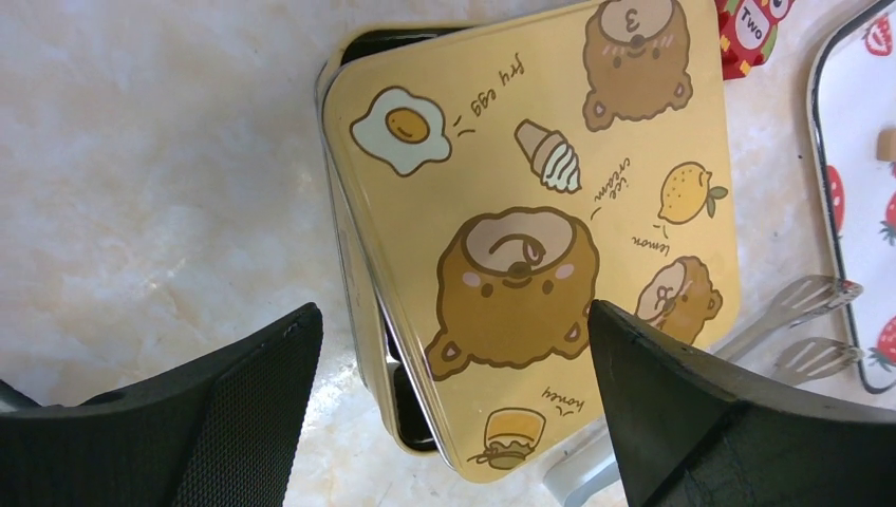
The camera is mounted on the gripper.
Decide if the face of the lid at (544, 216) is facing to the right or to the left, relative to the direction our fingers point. Right.
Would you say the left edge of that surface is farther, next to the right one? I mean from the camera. No.
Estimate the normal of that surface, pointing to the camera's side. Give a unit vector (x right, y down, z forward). [0.37, 0.18, -0.91]
